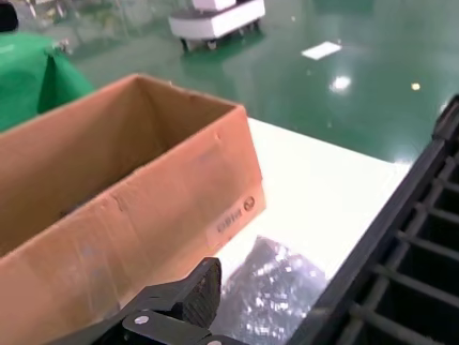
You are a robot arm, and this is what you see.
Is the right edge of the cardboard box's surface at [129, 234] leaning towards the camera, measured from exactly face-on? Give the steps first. Normal (right, down, forward): [0.66, 0.29, -0.69]
Result: No.
